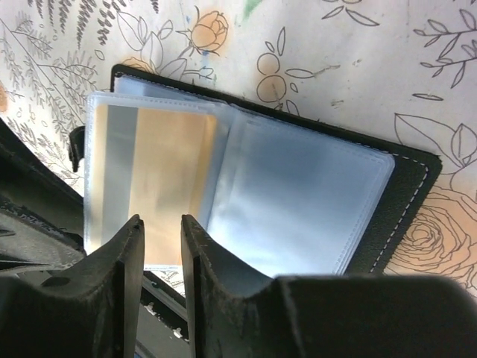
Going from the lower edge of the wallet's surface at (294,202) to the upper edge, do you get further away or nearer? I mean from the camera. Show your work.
Normal (right, down, forward): (-0.47, 0.28, -0.84)
Result: Nearer.
